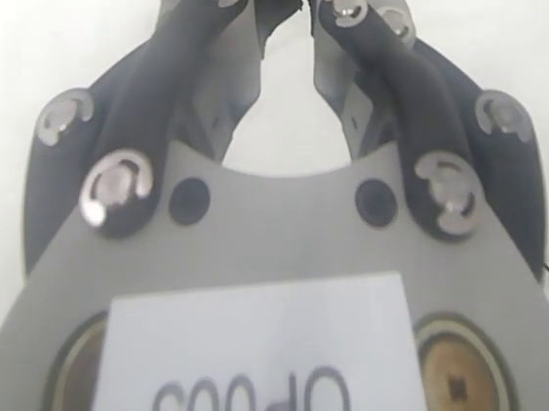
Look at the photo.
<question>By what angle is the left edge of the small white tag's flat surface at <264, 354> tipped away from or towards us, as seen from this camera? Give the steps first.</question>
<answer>Normal (right, down, forward): x=-0.02, y=-0.46, z=-0.89
Result: 2° away.</answer>
